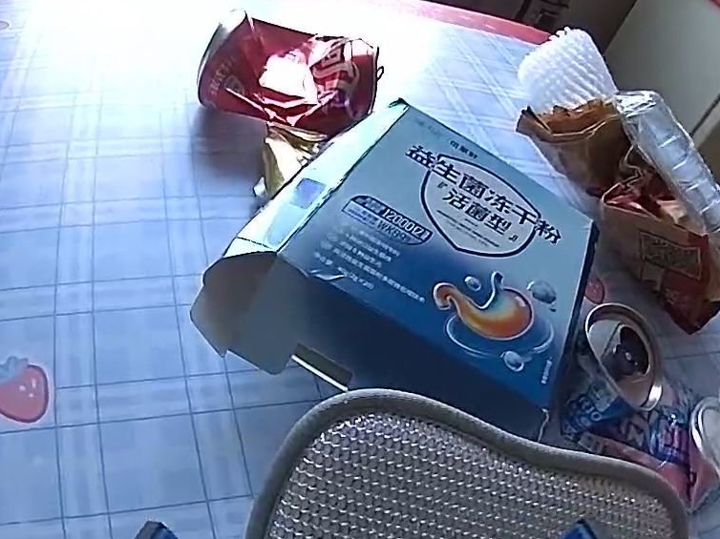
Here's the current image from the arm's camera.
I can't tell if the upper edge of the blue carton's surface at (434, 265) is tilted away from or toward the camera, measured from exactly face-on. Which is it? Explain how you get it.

Normal (right, down, forward): (0.29, -0.62, -0.73)
Result: away from the camera

